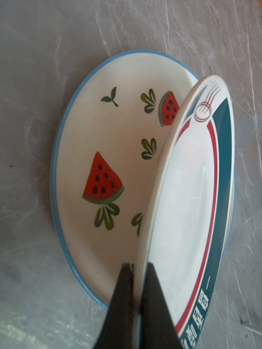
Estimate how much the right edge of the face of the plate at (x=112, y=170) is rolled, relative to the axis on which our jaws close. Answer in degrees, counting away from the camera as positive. 40
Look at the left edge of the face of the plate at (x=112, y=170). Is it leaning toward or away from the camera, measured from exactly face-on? toward the camera
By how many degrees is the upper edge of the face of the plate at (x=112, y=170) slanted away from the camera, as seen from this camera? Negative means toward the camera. 2
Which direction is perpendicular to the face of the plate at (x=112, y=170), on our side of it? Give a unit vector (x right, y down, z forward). x=0.63, y=-0.02, z=-0.78
